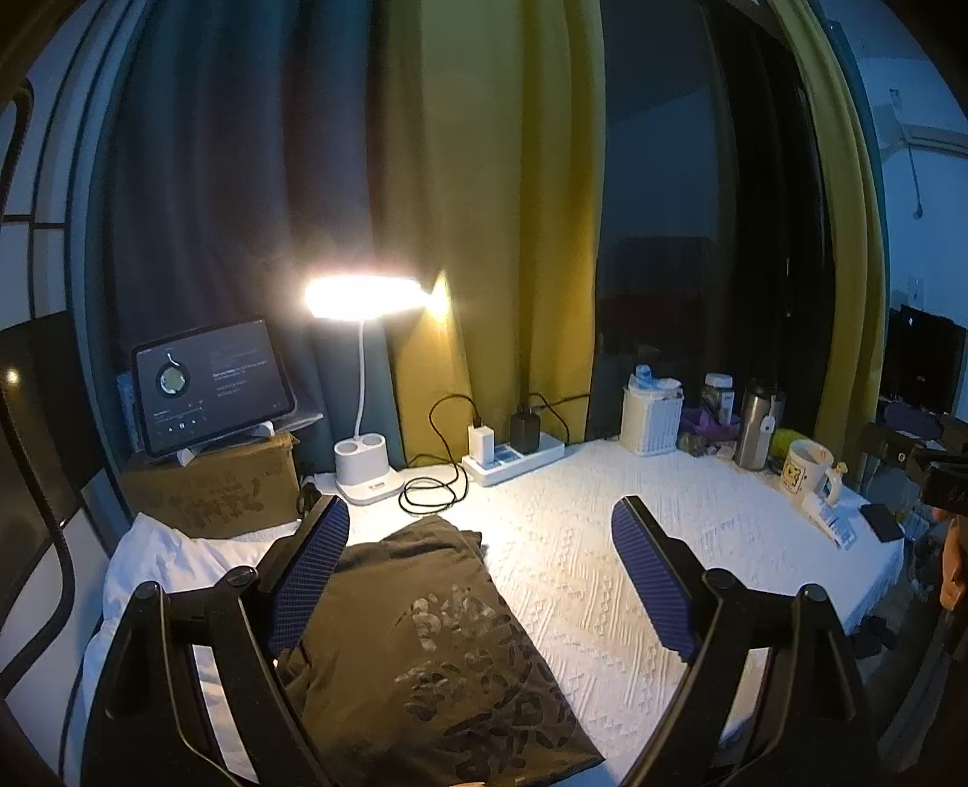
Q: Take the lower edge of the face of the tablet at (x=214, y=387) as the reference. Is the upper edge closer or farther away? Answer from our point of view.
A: Farther away.
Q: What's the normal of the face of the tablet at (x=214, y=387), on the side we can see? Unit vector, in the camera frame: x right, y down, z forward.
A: (0.57, -0.34, -0.74)
